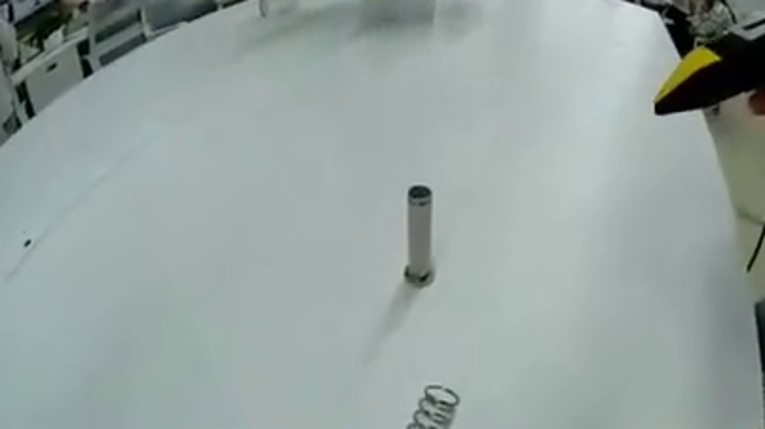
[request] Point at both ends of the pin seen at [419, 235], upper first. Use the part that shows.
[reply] [419, 185] and [420, 285]
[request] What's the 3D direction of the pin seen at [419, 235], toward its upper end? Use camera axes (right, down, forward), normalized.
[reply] [-0.07, -0.76, -0.65]
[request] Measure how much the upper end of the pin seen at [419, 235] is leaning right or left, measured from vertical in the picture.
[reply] left by 1°
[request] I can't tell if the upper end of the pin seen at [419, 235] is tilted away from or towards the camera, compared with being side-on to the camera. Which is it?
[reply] towards
